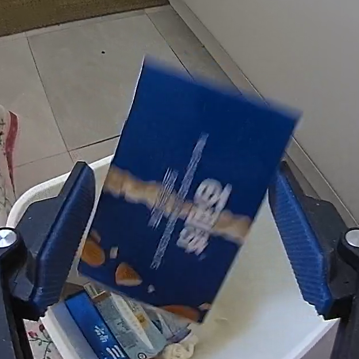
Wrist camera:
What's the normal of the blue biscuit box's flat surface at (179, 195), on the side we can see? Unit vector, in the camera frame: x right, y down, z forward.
[-0.18, 0.18, -0.97]
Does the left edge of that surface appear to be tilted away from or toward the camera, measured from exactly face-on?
away
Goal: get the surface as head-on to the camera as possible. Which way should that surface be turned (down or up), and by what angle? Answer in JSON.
{"turn": "up", "degrees": 13}
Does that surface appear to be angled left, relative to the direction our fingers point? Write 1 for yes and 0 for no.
1
